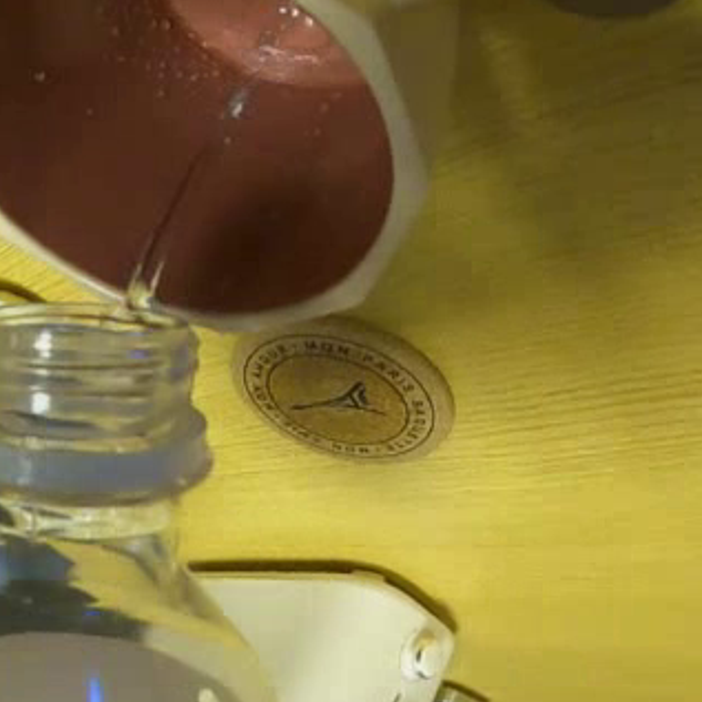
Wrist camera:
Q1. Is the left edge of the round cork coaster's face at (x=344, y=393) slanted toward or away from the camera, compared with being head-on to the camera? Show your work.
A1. Normal (right, down, forward): x=-0.31, y=0.70, z=-0.65
Result: away

